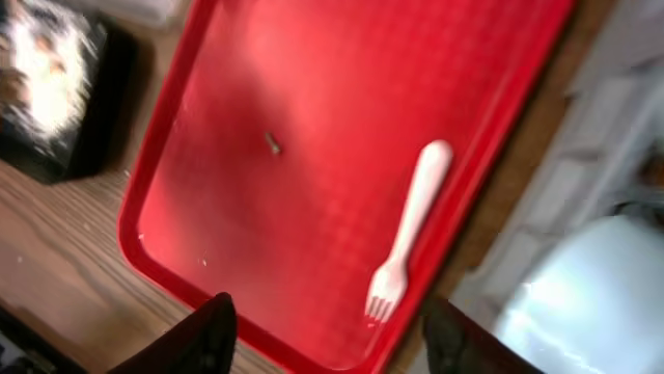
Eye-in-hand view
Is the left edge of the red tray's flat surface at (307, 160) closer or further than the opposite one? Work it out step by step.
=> Normal (right, down, forward): [-0.27, 0.02, -0.96]
Result: Further
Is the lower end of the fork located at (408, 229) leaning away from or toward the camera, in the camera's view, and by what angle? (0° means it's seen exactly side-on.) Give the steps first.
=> Ends: lower (375, 320); upper (441, 140)
Axis, upper to lower (right, down, forward): [-0.32, 0.94, 0.09]
Result: Away by 8°
